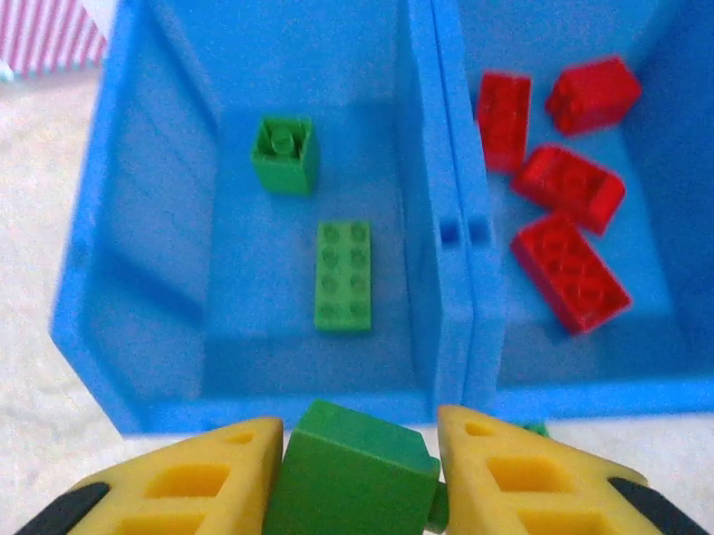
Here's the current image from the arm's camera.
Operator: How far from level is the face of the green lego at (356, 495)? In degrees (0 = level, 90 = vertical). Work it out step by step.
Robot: Normal (right, down, forward): (-0.04, 0.08, -1.00)
Up: (-0.06, -0.33, -0.94)
Result: 24°
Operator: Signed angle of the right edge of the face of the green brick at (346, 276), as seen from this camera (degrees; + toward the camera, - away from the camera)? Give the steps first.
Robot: Normal (right, down, forward): (-0.06, -0.32, -0.95)
Result: 5
